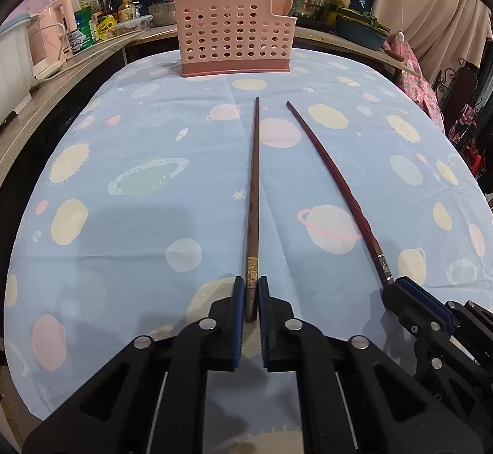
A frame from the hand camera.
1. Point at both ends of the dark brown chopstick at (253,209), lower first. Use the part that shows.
(250,321) and (257,97)
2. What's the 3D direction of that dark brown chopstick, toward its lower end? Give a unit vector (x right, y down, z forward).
[-0.04, 0.87, -0.48]
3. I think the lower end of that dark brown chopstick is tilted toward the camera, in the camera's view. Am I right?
yep
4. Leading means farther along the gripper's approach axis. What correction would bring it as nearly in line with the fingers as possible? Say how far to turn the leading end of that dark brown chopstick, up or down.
turn it down by 46°
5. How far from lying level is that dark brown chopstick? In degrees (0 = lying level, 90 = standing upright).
1°
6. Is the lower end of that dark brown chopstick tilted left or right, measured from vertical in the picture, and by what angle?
left by 2°
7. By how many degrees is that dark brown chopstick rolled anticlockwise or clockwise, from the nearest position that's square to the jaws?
clockwise by 3°
